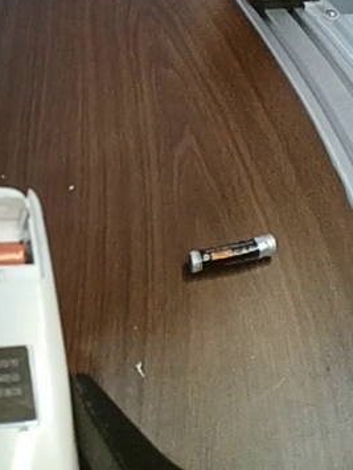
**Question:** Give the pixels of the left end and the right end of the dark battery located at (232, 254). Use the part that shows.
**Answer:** (188, 263) and (276, 245)

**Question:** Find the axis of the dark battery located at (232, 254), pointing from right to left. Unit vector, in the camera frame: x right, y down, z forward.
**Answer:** (-0.97, 0.15, -0.21)

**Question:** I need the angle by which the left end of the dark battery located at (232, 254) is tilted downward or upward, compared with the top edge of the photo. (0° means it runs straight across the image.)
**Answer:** Downward by 12 degrees

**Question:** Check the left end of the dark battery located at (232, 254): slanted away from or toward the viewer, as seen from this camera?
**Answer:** Toward the viewer

